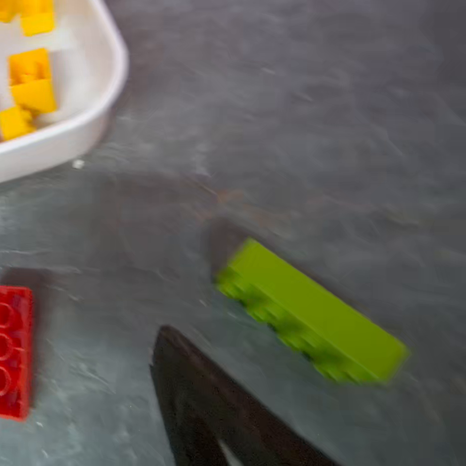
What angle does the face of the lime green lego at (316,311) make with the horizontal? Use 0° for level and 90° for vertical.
1°
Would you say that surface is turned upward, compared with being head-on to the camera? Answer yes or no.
Yes
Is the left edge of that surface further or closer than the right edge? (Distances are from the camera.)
Closer
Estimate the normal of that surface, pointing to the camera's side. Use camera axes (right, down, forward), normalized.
[0.27, -0.32, -0.91]
